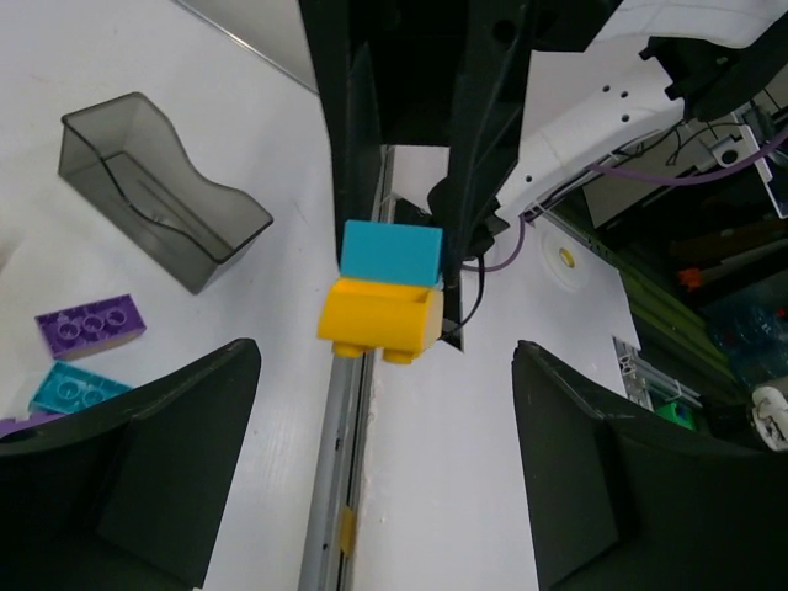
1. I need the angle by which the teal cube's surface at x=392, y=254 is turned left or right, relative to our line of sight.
Left by 8°
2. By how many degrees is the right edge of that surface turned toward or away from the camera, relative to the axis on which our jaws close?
Toward the camera by 7°
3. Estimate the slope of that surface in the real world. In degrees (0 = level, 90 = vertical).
56°
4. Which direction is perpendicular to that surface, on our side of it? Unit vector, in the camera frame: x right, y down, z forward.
(-0.13, 0.05, -0.99)
